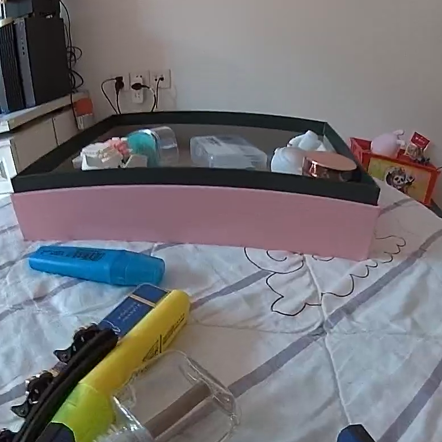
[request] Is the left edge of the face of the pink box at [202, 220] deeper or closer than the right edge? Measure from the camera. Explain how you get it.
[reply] Normal (right, down, forward): [-0.10, 0.43, -0.90]
Result: deeper
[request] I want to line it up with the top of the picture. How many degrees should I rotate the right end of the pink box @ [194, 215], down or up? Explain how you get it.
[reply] Ends: right [376, 237]; left [10, 216]
Result: turn it 3° up
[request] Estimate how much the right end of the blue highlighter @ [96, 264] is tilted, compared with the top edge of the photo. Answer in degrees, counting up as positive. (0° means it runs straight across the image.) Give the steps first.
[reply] Ends: right [164, 273]; left [28, 257]
Result: -7
